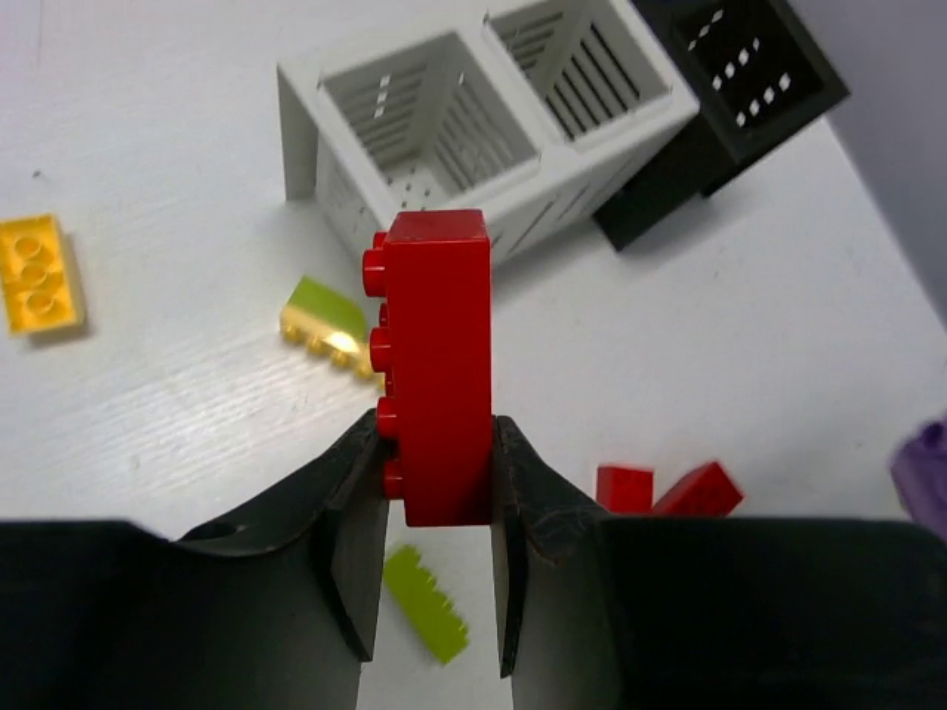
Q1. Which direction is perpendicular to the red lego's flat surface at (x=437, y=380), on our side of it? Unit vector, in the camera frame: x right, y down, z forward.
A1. x=0.03, y=0.36, z=-0.93

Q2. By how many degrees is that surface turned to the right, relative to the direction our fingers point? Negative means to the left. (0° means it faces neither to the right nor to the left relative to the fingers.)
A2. 1

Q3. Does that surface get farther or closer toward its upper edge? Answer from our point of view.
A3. Closer

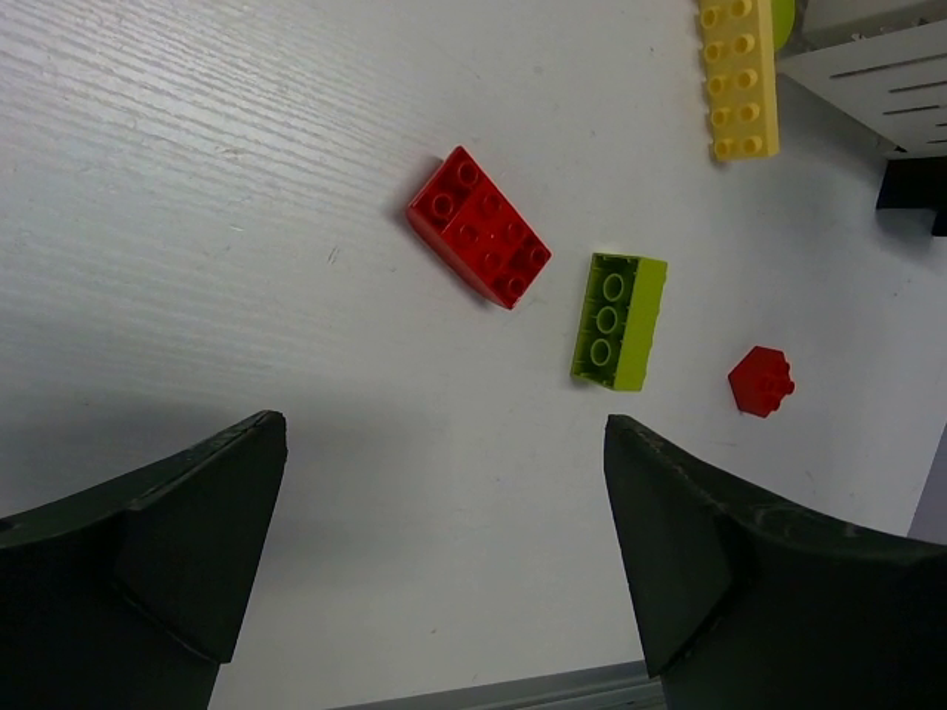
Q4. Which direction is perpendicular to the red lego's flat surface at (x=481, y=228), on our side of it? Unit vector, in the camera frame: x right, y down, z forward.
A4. x=0.50, y=0.24, z=-0.83

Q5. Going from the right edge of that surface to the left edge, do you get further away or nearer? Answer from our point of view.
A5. Nearer

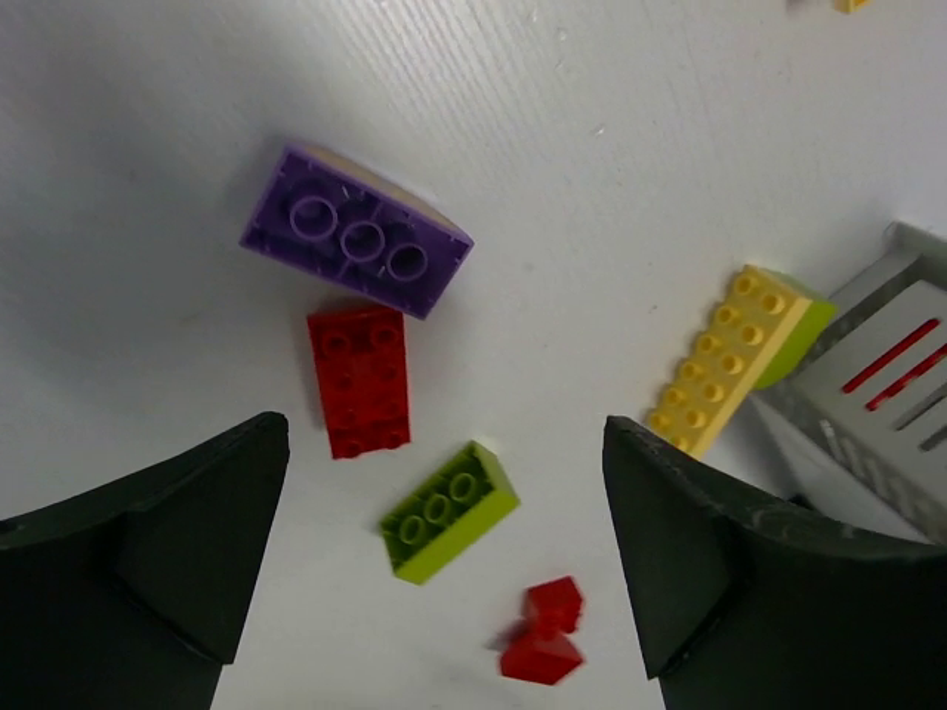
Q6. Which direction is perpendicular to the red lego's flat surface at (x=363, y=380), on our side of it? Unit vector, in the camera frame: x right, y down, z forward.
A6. x=0.32, y=0.56, z=-0.77

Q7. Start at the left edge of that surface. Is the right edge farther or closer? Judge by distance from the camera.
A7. Farther

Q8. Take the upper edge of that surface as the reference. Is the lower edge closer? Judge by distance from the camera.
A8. No

